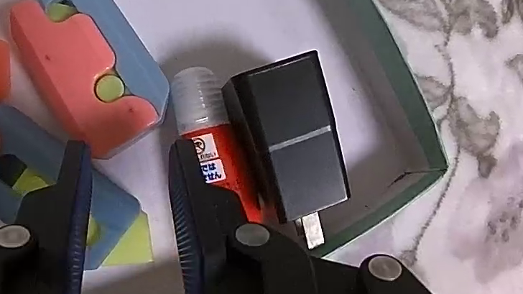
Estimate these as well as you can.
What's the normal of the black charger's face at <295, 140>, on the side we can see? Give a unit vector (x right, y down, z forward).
(0.18, 0.07, -0.98)
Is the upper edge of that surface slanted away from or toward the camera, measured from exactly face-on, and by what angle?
Toward the camera by 3 degrees.
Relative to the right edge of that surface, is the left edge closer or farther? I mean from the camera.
Closer.
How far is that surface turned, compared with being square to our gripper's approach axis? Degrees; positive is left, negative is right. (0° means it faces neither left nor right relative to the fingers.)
8
